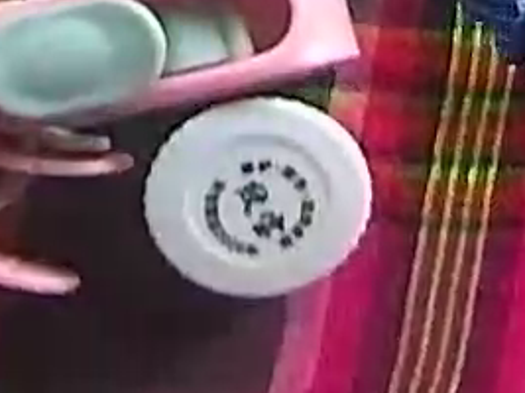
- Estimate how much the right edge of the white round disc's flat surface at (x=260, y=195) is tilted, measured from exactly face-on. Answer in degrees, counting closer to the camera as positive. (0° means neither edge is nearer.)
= 1
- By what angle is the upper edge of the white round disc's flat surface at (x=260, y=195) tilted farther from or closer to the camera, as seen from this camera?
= 2° closer to the camera
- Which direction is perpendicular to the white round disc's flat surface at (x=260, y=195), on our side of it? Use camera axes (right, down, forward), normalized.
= (-0.01, 0.03, -1.00)
